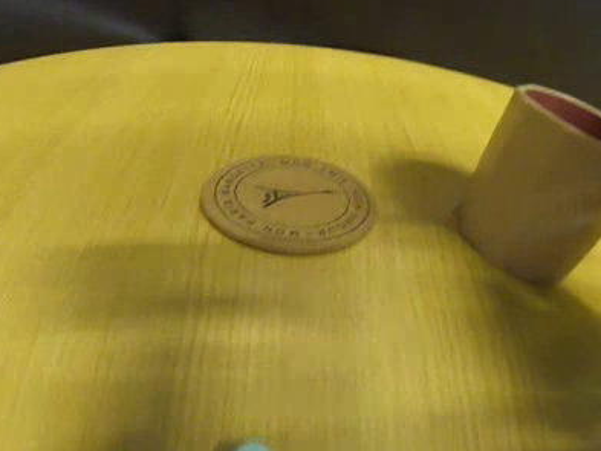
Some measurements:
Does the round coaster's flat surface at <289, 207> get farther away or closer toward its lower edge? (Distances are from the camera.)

closer

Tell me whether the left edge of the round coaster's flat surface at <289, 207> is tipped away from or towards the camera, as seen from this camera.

towards

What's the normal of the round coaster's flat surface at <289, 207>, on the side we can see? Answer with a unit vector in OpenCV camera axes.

x=0.12, y=-0.77, z=-0.63

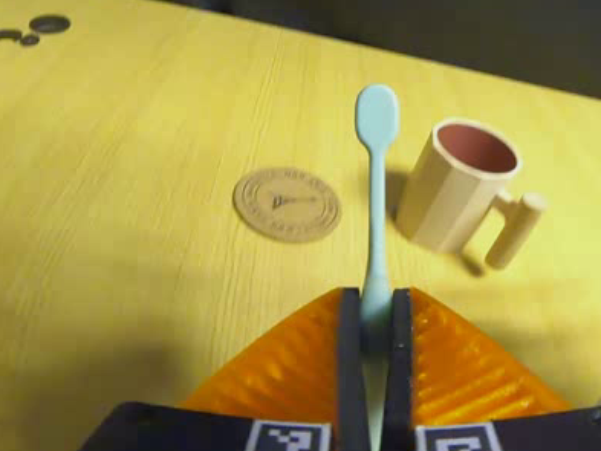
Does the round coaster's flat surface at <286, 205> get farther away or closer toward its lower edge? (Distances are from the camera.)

closer

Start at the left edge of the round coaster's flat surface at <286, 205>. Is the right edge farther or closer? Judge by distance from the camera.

farther

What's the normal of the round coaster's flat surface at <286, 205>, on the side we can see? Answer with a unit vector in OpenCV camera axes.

x=0.20, y=-0.61, z=-0.77

